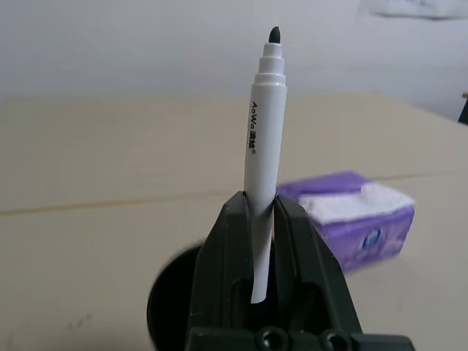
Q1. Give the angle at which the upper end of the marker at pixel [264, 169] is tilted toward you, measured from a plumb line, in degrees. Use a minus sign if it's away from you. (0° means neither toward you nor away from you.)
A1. -15

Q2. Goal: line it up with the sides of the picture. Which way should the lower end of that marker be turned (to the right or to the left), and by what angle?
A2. turn it right by 3 degrees

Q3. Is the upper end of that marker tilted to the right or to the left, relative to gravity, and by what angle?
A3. left by 3 degrees

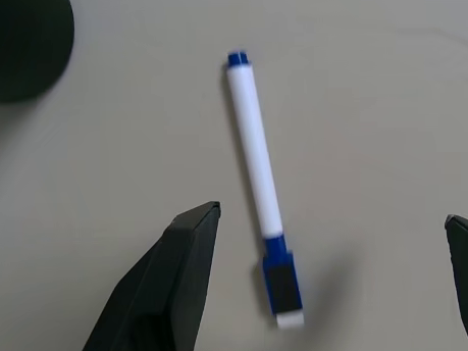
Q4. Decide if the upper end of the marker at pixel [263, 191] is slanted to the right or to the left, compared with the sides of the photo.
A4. left

